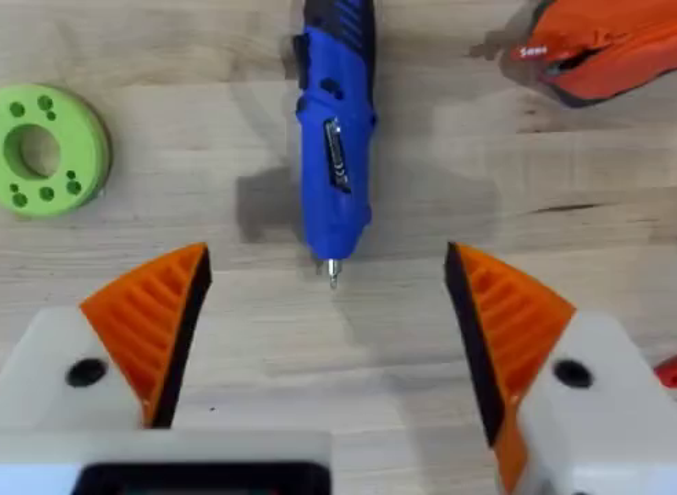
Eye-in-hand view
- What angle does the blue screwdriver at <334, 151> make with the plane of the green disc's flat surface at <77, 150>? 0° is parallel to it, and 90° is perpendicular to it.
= 2 deg
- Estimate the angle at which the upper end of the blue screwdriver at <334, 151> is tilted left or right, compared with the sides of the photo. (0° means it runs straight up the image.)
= right by 1 deg
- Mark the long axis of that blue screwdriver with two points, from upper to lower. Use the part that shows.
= <336, 0> and <333, 288>
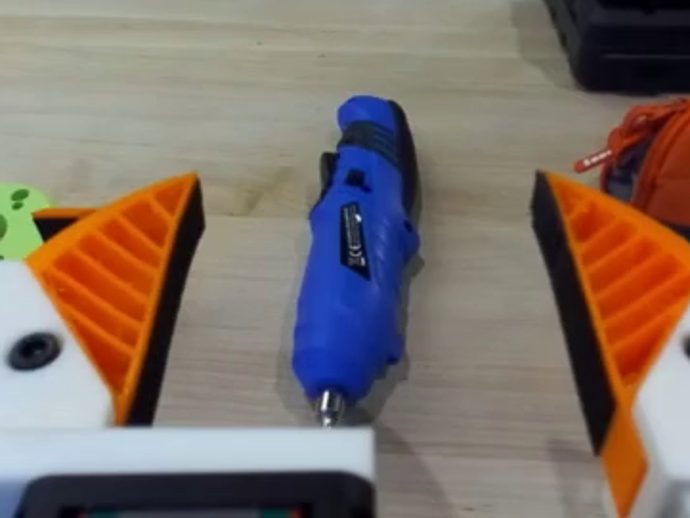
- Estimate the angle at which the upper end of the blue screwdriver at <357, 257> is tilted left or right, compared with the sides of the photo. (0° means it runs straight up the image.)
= right by 9 deg
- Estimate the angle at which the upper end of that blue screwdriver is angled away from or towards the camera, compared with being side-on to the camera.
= away by 45 deg
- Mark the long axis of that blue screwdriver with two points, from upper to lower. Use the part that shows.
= <383, 98> and <330, 426>
